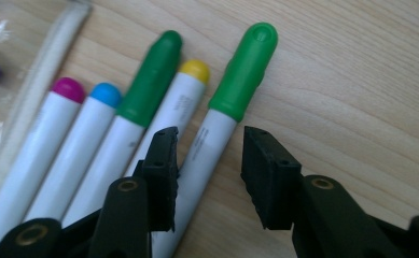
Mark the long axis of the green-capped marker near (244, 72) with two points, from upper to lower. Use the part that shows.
(268, 24) and (223, 115)
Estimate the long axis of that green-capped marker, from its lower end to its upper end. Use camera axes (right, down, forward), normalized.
[0.44, -0.89, 0.07]
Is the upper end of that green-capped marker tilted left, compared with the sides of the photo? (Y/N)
N
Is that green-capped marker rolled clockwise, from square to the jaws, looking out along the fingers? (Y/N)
Y
